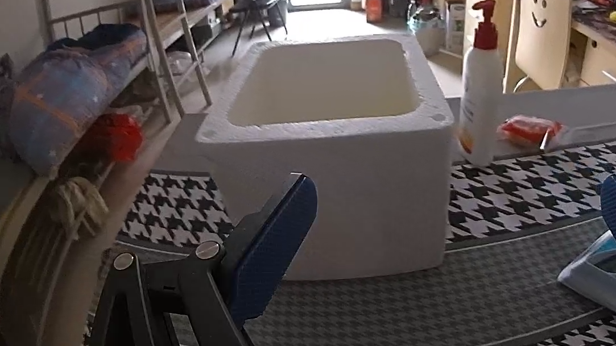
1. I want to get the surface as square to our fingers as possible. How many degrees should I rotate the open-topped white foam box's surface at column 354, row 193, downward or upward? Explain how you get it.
Normal (right, down, forward): (-0.08, 0.66, -0.74)
Fingers: (0.37, -0.52, 0.77)
Result: Turn it upward by 11 deg.
